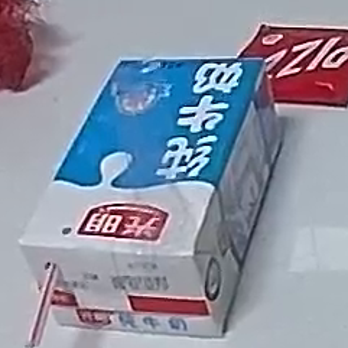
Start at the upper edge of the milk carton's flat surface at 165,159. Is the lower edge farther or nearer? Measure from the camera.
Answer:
nearer
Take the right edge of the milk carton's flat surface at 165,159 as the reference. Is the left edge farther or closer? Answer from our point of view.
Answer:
farther
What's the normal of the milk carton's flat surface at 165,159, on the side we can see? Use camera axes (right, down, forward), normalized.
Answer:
x=-0.26, y=-0.75, z=-0.61
